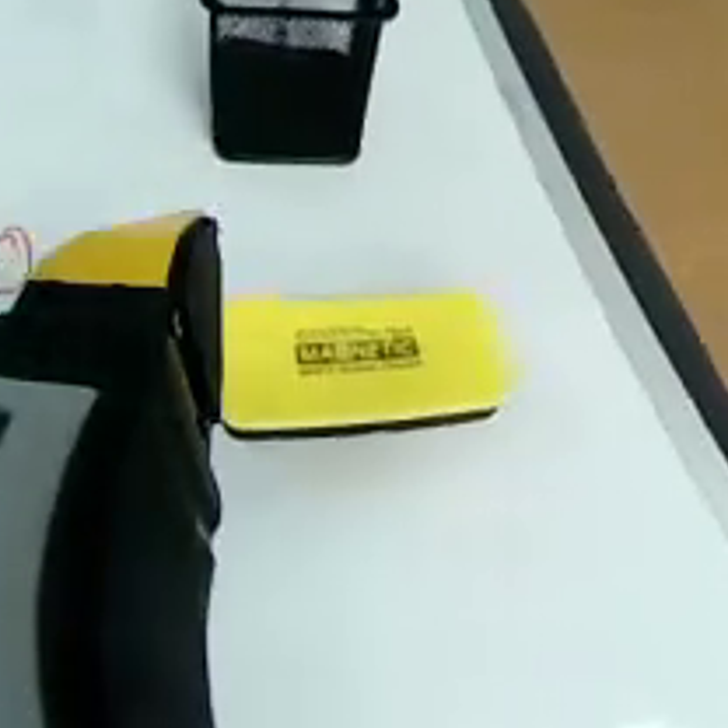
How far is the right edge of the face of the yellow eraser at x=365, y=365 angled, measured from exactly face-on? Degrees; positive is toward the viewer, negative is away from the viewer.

-4

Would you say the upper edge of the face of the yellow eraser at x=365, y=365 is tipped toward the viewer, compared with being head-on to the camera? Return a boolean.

False

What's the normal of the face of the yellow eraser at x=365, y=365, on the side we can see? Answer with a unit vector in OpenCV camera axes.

[0.07, -0.31, -0.95]

